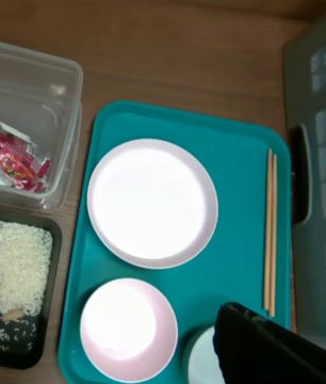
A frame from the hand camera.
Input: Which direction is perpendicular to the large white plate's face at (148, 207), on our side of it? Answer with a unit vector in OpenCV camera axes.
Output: [0.34, -0.22, -0.92]
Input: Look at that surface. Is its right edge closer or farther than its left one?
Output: farther
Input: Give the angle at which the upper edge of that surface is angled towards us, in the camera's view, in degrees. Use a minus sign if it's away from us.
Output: -11
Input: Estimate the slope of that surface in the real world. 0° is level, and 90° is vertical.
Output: 2°
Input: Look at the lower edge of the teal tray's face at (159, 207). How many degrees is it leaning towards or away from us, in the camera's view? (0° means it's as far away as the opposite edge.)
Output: towards by 12°
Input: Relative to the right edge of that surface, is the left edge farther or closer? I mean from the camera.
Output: closer
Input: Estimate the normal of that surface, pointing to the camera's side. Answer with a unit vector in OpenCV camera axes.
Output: [0.38, -0.23, -0.90]
